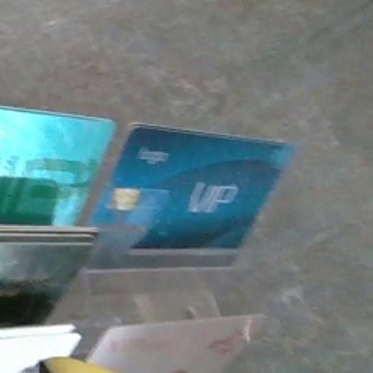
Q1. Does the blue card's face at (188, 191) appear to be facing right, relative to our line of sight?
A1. yes

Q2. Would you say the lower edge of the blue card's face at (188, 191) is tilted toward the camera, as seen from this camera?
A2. no

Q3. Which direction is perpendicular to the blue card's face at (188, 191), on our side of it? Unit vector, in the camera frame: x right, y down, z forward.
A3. [0.69, 0.42, -0.59]

